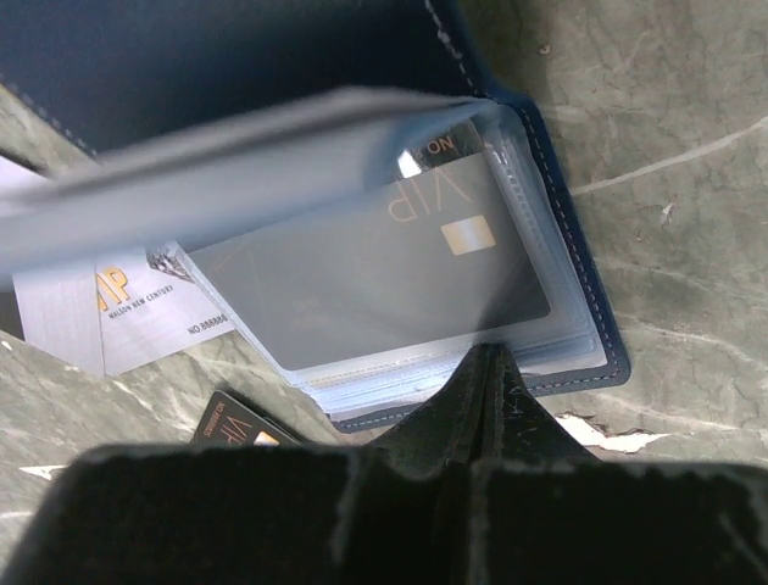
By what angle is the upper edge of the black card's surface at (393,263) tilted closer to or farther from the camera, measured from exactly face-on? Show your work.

Normal (right, down, forward): (-0.30, 0.52, -0.80)
Result: 30 degrees closer to the camera

